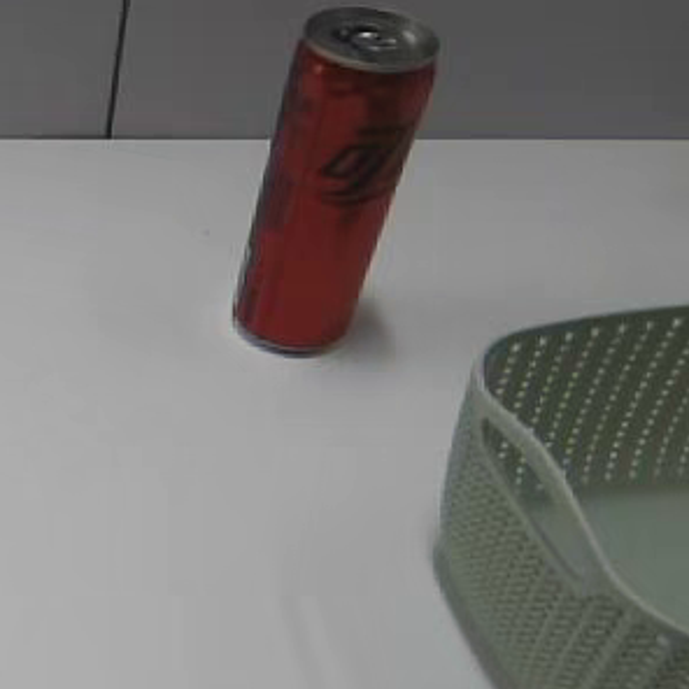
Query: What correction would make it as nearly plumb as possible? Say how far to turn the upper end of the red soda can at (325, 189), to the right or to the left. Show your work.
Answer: Ends: upper (372, 8); lower (283, 353)
Axis, lower to upper (right, down, forward): (0.21, -0.83, -0.52)
Up: (0.18, -0.78, -0.60)
Result: turn it 2 degrees left
